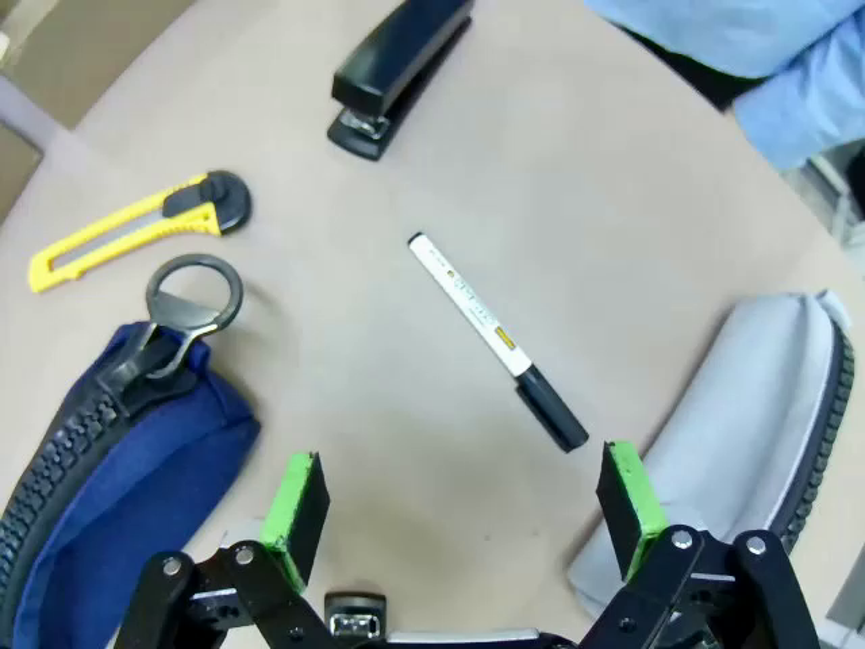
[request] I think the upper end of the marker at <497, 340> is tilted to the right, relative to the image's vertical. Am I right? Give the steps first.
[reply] Ends: upper <414, 235>; lower <578, 447>
Result: No.
